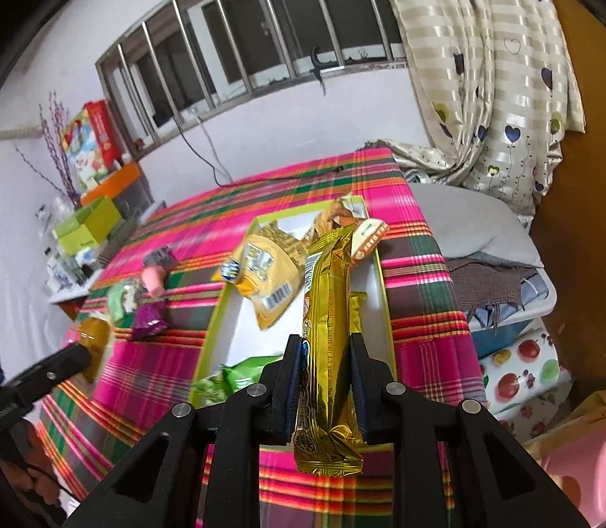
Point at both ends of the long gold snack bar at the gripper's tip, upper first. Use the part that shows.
(329, 222) and (324, 476)
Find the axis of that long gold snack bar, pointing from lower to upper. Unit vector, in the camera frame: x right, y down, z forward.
[0.07, -0.80, 0.59]
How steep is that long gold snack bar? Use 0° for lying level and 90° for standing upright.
11 degrees.
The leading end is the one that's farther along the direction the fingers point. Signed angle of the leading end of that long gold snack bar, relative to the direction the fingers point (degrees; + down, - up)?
-41
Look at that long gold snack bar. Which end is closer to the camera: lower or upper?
The lower end.
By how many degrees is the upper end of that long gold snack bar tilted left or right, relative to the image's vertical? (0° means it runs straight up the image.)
Right by 1 degree.
